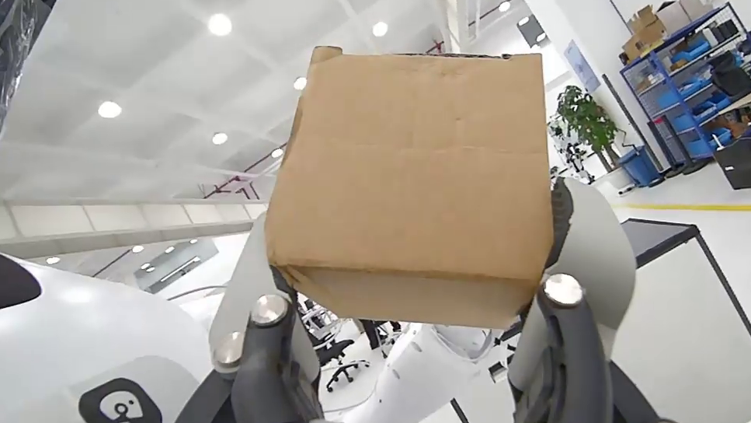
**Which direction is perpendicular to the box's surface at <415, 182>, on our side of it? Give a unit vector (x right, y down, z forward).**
x=-0.18, y=-0.42, z=-0.89

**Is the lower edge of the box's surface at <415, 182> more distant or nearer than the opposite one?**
Nearer.

